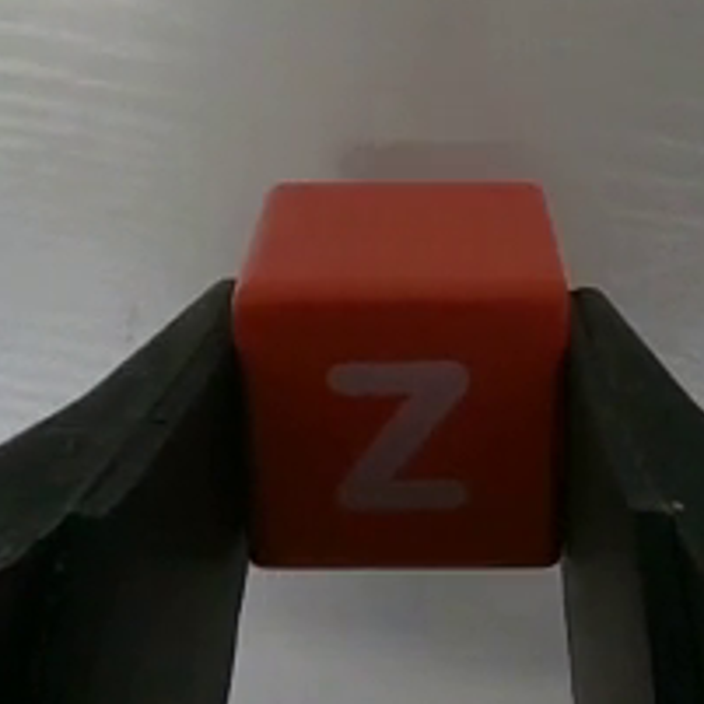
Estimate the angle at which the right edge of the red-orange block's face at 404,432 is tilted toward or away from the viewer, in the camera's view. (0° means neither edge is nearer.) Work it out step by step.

Normal (right, down, forward): (-0.09, 0.44, -0.89)
Result: Toward by 3 degrees.

